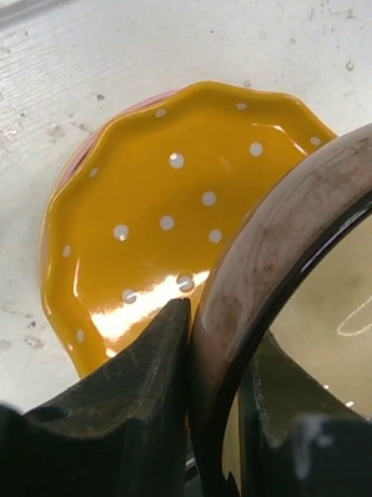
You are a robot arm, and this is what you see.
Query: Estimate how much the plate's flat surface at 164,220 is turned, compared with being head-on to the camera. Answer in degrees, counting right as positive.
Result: 9
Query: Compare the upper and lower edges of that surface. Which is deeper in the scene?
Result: lower
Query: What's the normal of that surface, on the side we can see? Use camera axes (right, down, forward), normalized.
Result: x=0.20, y=0.20, z=-0.96
